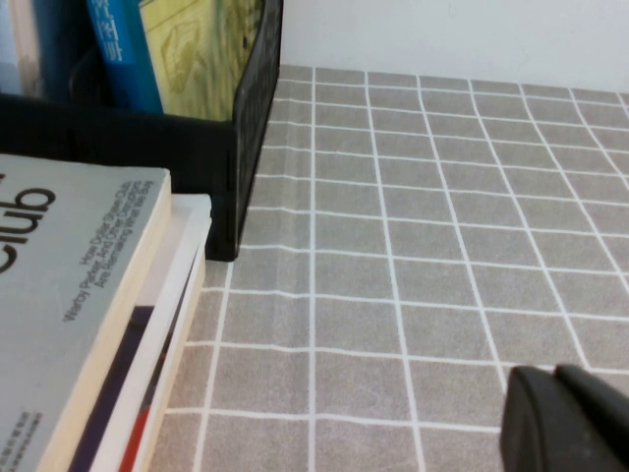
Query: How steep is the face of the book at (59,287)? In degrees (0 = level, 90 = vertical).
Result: 1°
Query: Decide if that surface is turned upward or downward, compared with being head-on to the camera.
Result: Upward
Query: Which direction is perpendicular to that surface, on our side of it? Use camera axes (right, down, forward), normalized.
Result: (0.12, -0.77, -0.63)
